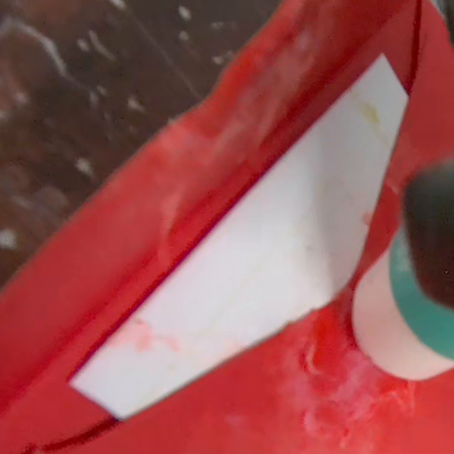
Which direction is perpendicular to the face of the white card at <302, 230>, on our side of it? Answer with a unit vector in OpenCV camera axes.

(0.18, -0.35, -0.92)

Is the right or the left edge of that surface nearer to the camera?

left

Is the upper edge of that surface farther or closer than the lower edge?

farther

